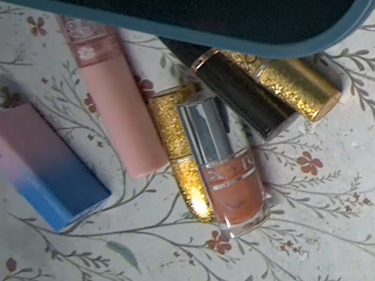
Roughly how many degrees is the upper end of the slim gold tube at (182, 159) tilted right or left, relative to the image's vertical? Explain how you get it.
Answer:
Ends: upper (157, 92); lower (207, 226)
Result: left by 20°
